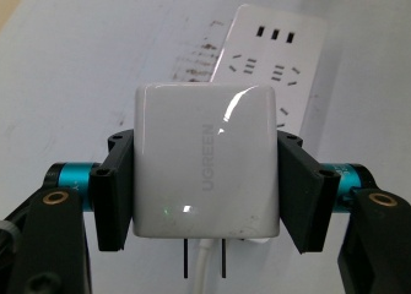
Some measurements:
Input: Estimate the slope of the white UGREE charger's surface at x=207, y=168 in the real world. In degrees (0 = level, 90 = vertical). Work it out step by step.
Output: Normal (right, down, forward): (0.06, 0.00, -1.00)
Up: (-0.03, -0.32, -0.95)
Result: 19°
